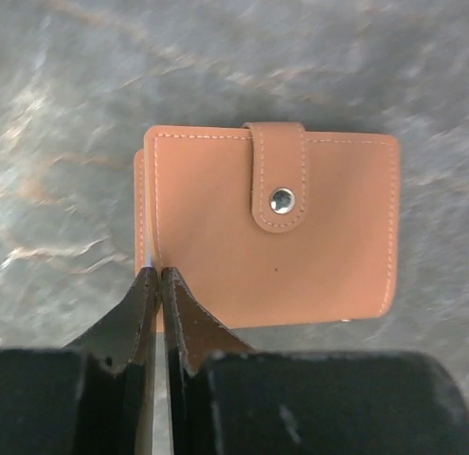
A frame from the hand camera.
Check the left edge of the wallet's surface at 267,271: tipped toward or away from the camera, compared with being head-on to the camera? toward
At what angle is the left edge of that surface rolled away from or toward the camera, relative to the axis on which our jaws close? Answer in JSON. {"direction": "toward", "degrees": 10}
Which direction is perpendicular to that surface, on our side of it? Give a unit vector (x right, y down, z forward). x=0.33, y=0.07, z=-0.94
